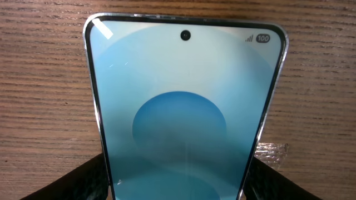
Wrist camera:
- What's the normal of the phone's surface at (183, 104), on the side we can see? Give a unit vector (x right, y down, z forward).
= [0.01, 0.39, -0.92]
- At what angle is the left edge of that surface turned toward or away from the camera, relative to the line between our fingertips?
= 1° toward
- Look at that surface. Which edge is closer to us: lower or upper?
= upper
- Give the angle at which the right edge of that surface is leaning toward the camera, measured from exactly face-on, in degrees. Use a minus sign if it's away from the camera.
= -2
